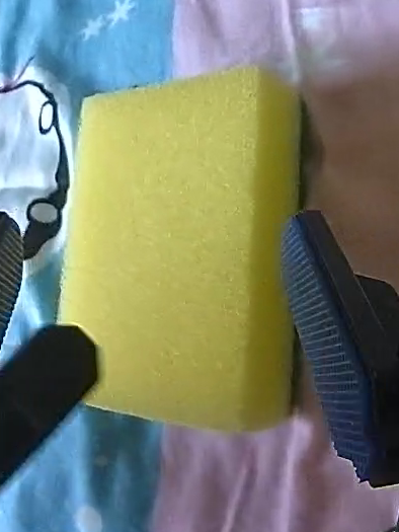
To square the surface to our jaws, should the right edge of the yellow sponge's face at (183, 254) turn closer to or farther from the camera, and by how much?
Turn it 35 degrees farther from the camera.
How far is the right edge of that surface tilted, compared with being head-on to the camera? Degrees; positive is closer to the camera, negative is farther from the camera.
32
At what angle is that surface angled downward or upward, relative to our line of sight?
6 degrees up.
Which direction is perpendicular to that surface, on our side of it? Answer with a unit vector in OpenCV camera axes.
[-0.51, -0.07, -0.86]
